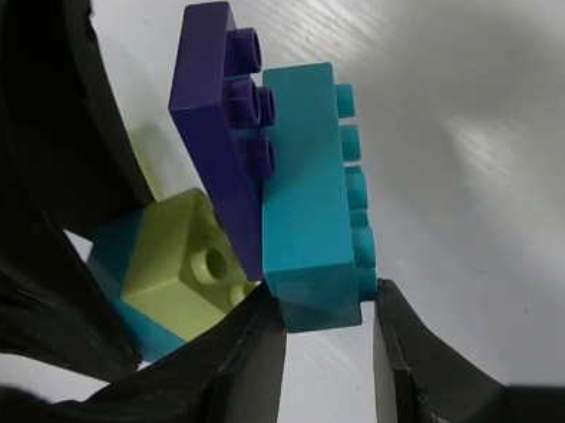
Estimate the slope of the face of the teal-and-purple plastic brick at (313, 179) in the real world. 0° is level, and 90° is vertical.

43°

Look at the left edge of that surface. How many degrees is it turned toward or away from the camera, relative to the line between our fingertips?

1° away

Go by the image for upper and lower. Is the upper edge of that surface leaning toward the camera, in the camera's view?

nope

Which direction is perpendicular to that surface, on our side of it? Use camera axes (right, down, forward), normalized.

(-0.12, -0.59, -0.79)

